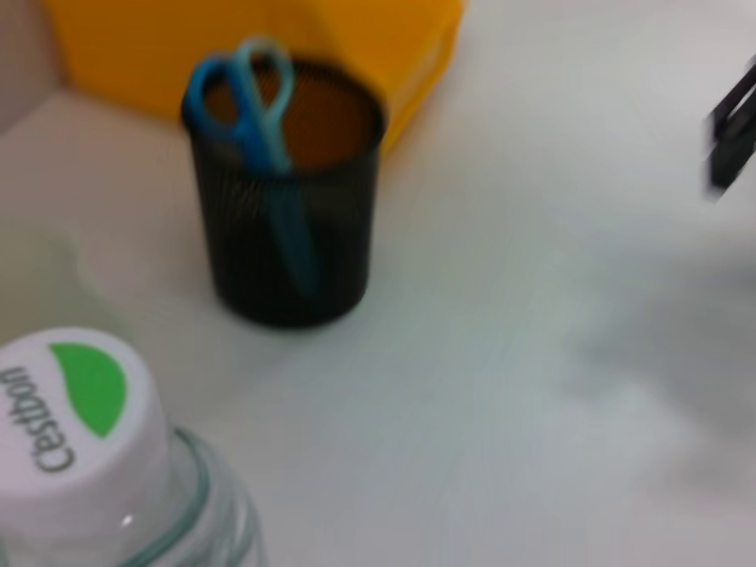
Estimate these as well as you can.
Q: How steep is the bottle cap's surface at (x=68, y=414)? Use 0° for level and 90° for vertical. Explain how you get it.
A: Normal (right, down, forward): (0.07, -0.66, -0.75)
Up: (0.08, -0.68, -0.73)
Result: 2 deg.
